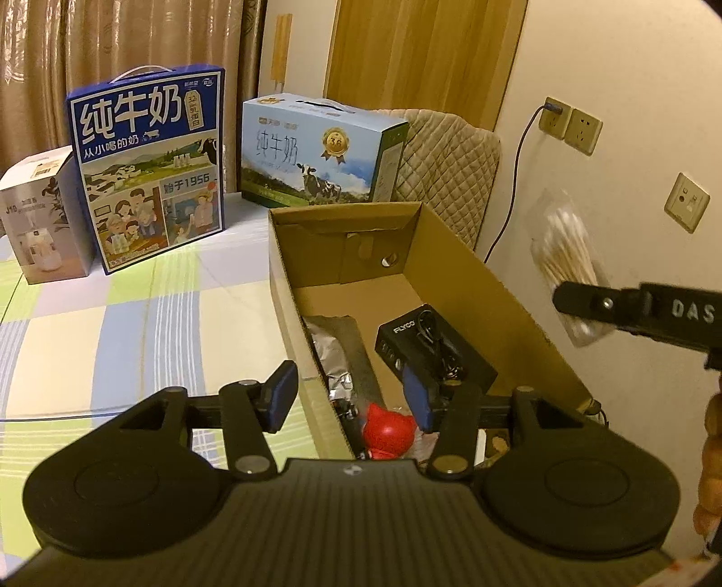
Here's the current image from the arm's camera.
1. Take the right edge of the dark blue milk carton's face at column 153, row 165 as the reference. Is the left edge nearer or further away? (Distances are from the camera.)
nearer
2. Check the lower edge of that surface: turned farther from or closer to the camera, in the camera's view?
farther from the camera
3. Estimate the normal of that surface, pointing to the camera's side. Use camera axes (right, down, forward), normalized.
(0.68, 0.57, -0.46)
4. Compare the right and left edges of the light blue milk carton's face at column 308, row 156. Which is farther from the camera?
the left edge
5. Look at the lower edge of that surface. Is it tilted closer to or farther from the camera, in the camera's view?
farther from the camera
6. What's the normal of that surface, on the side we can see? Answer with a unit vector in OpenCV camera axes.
(-0.43, 0.54, -0.73)
